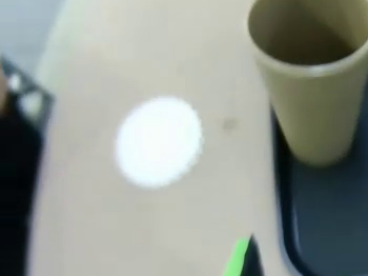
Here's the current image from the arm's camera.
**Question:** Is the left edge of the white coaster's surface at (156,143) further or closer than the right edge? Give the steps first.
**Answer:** Normal (right, down, forward): (-0.34, -0.43, -0.83)
Result: further

